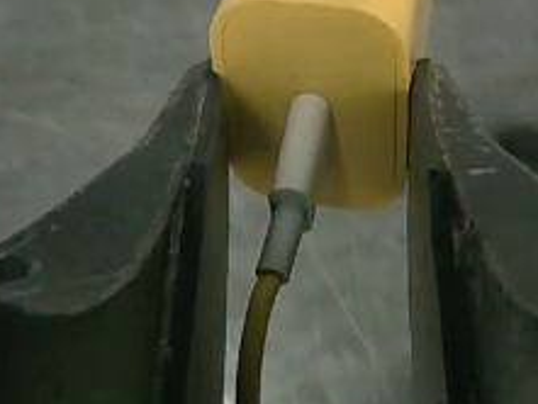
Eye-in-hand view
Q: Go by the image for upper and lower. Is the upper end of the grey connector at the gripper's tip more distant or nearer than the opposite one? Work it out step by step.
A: Ends: upper column 314, row 94; lower column 274, row 275
Axis, lower to upper (right, down, forward): (0.20, -0.83, 0.53)
Result: More distant
